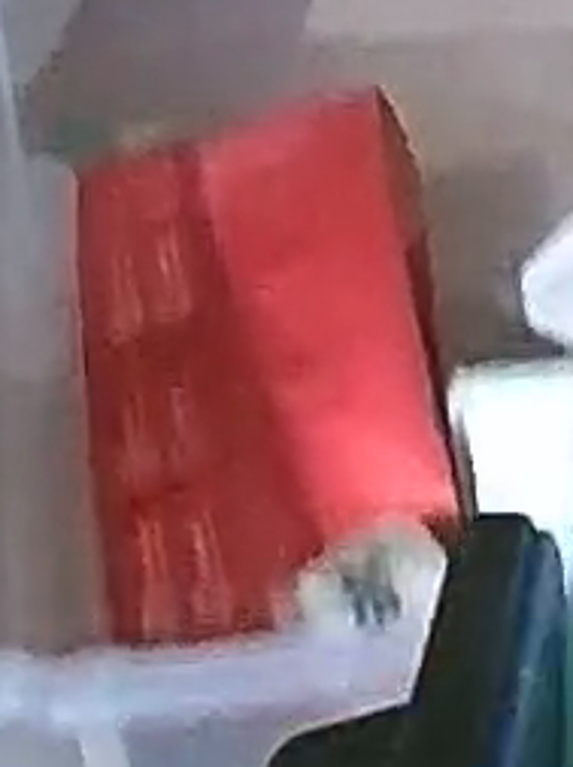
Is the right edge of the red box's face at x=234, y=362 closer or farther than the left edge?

closer

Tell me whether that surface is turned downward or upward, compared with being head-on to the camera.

up

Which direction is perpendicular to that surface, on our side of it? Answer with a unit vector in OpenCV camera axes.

(-0.32, -0.50, -0.81)

